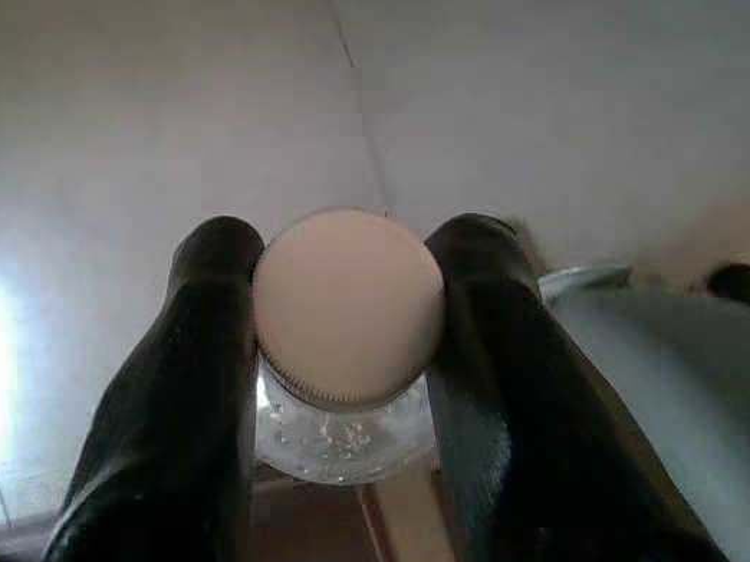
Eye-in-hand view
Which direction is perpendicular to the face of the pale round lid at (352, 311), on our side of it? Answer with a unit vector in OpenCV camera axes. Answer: (0.11, -0.26, -0.96)
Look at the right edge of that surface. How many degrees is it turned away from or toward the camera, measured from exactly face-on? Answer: 4° away from the camera
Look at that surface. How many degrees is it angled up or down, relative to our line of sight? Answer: 12° up
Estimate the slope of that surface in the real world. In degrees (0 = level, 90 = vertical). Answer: 28°
